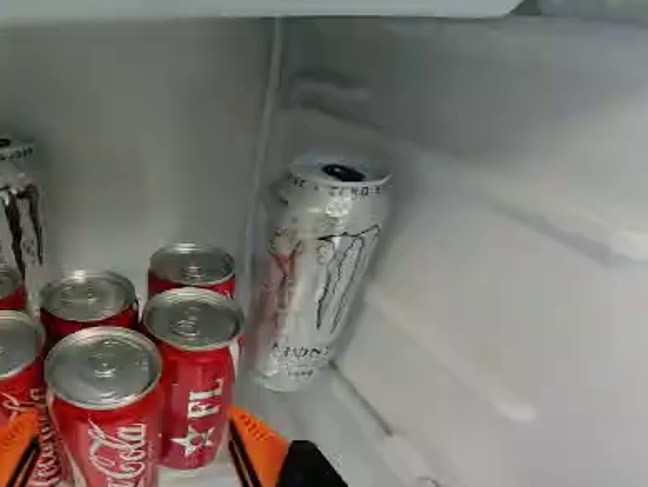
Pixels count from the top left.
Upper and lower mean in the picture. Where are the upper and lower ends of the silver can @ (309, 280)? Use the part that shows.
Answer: (346, 154) and (276, 389)
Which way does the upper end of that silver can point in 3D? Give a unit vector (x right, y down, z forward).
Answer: x=0.21, y=-0.90, z=-0.37
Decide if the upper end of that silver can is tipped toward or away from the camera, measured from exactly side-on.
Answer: Toward the camera.
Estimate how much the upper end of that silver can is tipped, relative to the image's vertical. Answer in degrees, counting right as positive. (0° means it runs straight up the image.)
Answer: 17
